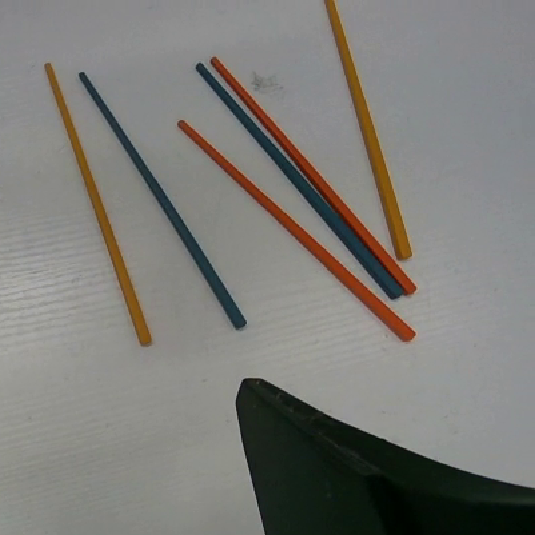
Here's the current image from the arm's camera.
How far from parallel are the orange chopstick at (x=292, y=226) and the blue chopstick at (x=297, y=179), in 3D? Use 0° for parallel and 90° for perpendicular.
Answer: 6 degrees.
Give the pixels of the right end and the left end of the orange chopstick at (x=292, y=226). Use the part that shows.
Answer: (x=411, y=339) and (x=179, y=121)
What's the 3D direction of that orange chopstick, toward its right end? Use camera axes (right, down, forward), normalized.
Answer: [0.71, 0.71, 0.01]
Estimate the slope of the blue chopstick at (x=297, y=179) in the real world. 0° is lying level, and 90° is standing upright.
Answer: 0 degrees.
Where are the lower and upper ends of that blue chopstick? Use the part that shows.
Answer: (x=399, y=296) and (x=197, y=65)
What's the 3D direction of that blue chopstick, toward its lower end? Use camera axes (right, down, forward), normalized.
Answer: [0.63, 0.78, -0.03]
